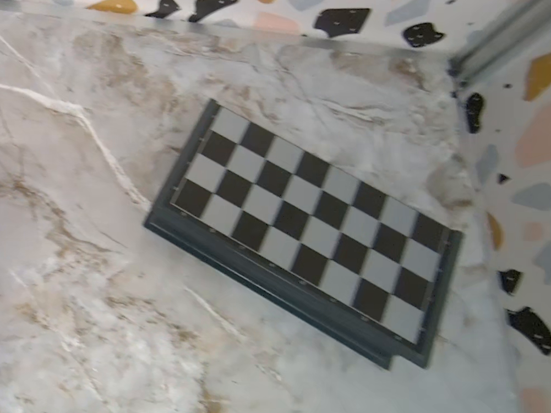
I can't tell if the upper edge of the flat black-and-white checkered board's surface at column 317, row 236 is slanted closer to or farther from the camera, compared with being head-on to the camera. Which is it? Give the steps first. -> Normal (right, down, forward): [0.46, -0.40, -0.79]
Result: farther from the camera
